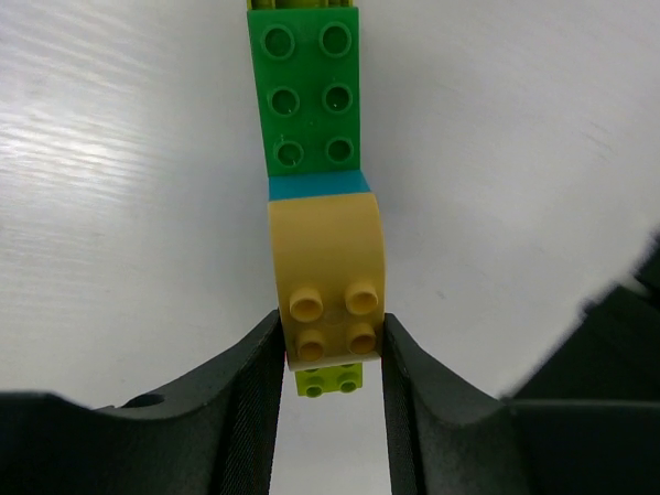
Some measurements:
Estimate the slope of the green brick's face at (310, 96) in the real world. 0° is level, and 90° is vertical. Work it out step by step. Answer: Normal (right, down, forward): [0.14, 0.51, -0.85]
Up: [0.24, 0.45, -0.86]
Result: 7°
